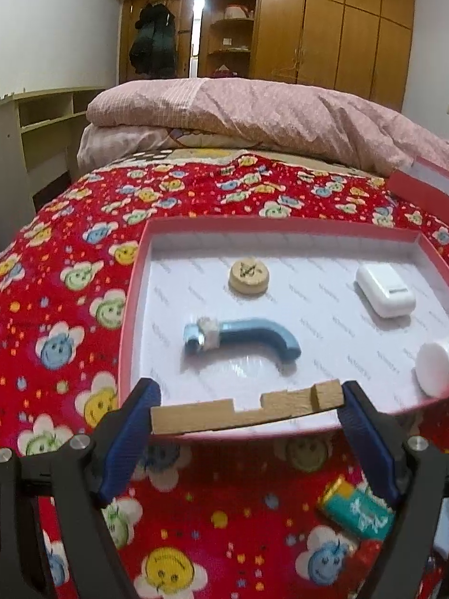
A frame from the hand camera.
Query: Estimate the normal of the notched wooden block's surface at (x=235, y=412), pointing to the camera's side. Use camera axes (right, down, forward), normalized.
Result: (-0.06, -0.55, -0.84)
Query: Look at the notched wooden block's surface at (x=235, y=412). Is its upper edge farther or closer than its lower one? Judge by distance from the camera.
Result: Farther
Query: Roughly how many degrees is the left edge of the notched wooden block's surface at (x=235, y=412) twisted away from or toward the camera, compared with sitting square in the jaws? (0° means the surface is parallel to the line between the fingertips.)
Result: Away from the camera by 1 deg
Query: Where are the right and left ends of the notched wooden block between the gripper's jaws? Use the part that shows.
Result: (x=343, y=393) and (x=151, y=424)
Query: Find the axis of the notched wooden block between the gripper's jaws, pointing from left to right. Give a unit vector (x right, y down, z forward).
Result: (0.99, -0.14, 0.00)
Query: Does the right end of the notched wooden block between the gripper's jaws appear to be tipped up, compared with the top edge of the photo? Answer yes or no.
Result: Yes
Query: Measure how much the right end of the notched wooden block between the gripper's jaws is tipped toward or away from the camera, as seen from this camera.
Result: Away from the camera by 1 deg
